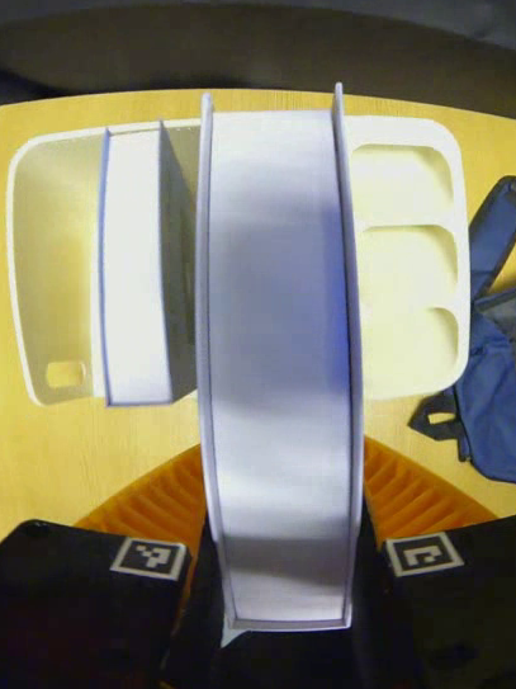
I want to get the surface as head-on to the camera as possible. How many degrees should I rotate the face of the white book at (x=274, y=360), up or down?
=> turn it up by 3°
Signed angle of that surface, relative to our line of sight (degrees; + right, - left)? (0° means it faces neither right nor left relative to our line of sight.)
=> -1
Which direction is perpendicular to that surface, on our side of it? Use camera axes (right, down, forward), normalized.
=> (-0.06, 0.01, -1.00)
